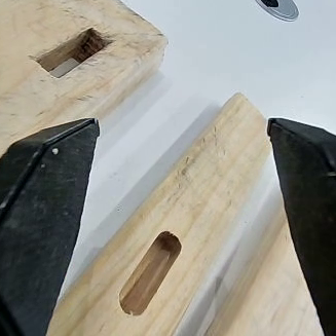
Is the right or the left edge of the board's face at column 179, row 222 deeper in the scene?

the right edge

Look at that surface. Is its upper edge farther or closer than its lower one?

farther

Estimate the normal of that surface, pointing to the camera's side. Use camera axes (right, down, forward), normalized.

(0.34, -0.39, -0.86)

